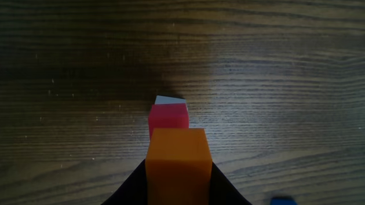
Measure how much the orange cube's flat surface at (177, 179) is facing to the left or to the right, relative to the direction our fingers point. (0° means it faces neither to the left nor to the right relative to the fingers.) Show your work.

Normal (right, down, forward): [0.05, 0.21, -0.98]
Fingers: [0.03, -0.46, 0.89]
Result: right by 5°

